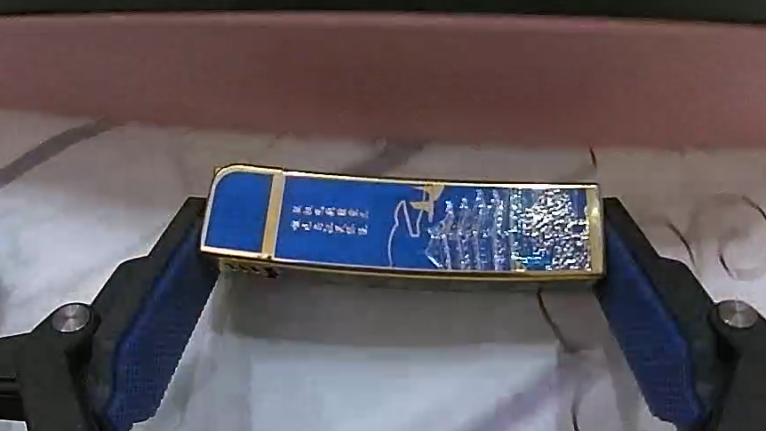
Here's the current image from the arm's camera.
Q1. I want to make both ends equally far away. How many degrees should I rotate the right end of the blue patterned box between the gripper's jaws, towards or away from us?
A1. 0°.

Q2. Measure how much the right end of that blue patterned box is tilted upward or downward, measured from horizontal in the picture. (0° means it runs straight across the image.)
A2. 4° downward.

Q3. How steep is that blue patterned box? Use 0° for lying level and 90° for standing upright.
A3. 6°.

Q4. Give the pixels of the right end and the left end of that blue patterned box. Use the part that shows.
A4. [604, 237] and [204, 208]

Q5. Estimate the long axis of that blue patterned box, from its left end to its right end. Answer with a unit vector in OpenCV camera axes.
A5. (1.00, 0.08, -0.04)

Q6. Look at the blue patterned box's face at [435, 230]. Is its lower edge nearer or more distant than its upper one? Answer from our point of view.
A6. Nearer.

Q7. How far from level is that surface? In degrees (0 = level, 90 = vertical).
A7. 7°.

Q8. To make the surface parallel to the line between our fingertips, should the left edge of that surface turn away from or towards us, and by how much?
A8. Turn it 1° away from us.

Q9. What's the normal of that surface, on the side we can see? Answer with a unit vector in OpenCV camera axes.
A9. (0.00, -0.35, -0.94)

